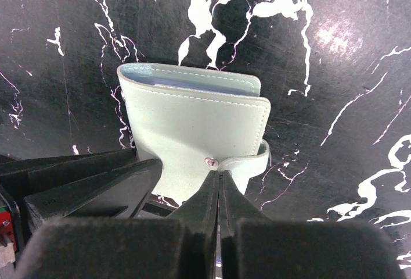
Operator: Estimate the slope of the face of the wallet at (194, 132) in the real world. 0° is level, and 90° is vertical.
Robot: 1 deg.
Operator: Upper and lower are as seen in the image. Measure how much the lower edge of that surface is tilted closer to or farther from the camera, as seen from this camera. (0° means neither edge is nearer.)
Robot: Farther by 45 deg.
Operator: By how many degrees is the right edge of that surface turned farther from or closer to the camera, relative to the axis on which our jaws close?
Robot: Closer by 10 deg.
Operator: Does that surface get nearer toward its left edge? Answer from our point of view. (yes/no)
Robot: No.
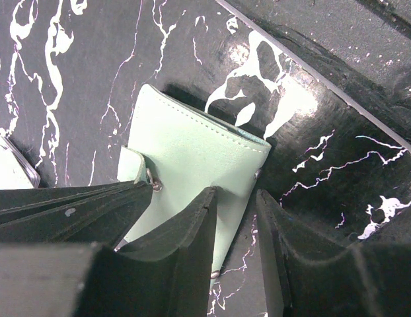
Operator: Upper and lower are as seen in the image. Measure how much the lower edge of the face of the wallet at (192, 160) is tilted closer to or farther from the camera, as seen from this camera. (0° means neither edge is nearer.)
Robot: Farther by 20 deg.
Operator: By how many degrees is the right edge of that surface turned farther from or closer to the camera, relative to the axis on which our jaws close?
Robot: Closer by 21 deg.
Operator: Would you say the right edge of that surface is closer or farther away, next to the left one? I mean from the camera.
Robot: Closer.
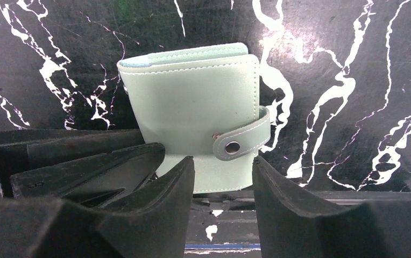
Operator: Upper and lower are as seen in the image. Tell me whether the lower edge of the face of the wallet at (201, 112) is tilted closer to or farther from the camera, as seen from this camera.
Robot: Farther.
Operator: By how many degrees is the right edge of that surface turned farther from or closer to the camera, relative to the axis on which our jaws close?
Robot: 0 deg.
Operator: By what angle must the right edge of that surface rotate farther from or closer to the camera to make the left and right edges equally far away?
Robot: Turn it farther from the camera by 5 deg.
